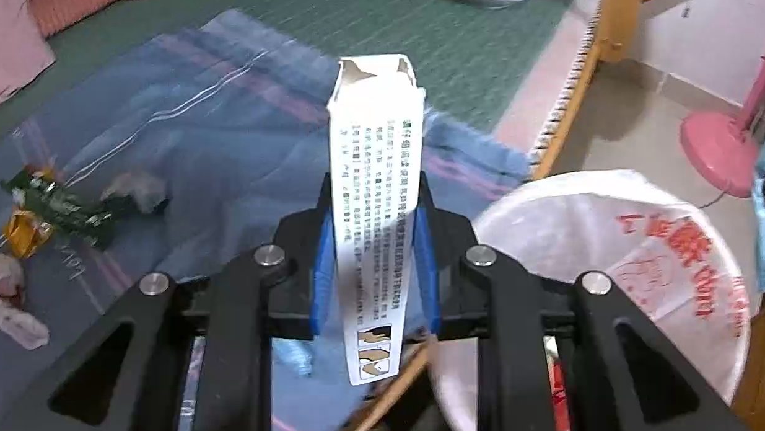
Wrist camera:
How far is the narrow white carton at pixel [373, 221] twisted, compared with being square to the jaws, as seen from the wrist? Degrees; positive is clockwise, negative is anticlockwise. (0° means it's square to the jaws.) 0
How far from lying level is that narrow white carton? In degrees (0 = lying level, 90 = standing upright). 72 deg
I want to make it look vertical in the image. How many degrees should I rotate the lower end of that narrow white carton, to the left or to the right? 0 deg
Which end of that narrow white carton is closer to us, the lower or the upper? Upper
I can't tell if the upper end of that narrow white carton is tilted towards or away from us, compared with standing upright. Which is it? Away
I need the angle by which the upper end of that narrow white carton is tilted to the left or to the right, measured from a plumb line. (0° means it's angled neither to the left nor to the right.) Right by 1 deg
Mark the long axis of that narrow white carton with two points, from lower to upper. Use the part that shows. [372, 385] and [374, 54]
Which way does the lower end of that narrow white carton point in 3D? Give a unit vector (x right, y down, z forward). (-0.01, 0.80, 0.60)
